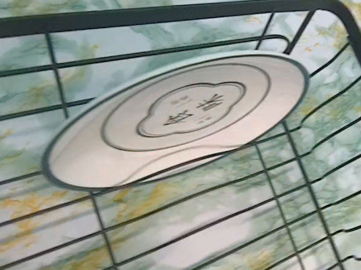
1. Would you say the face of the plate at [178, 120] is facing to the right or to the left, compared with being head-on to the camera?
to the right
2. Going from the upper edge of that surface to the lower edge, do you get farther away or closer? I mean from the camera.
farther away
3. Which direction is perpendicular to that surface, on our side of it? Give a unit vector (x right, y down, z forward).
[0.33, 0.85, -0.41]
